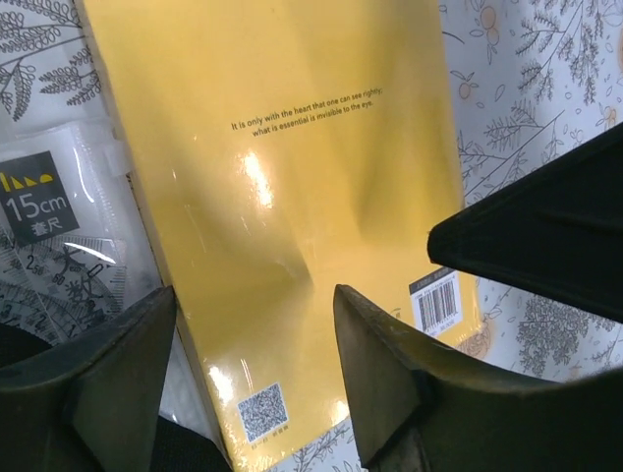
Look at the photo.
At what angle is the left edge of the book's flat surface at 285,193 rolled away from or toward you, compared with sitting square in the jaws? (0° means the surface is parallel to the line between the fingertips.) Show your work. Normal (right, down, forward): [0.56, 0.10, -0.83]
Line between the fingertips: [0.99, 0.00, 0.12]
Result: Toward by 27°
